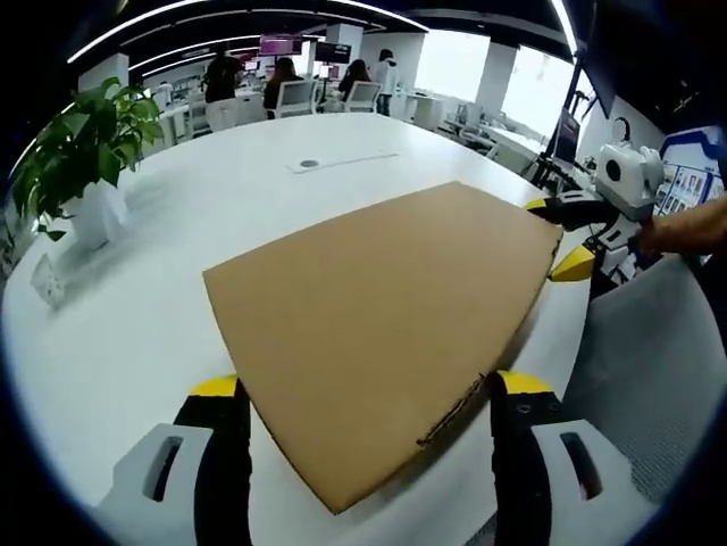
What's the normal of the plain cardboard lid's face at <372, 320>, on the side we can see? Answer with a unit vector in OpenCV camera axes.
[0.03, -0.73, -0.69]
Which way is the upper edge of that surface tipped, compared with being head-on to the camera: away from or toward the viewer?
Away
